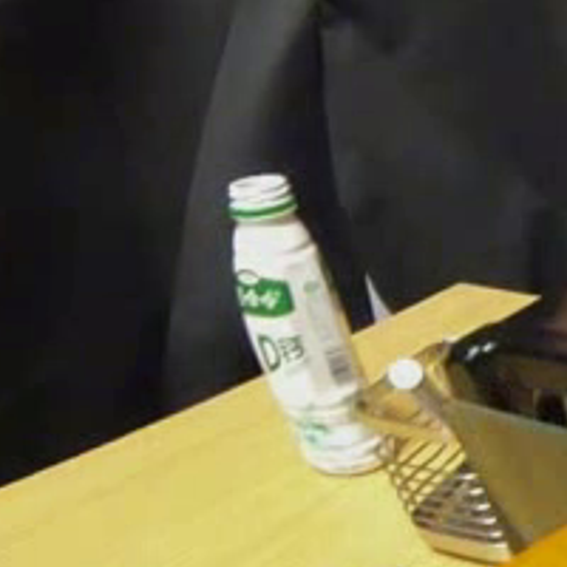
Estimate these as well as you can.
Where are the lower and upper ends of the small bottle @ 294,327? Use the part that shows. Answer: 351,474 and 255,177
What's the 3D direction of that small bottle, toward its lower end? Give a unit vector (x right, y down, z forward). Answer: x=0.21, y=0.94, z=0.27
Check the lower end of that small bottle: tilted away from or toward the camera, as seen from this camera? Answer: away from the camera
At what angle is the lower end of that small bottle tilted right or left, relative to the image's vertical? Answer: 18 deg right
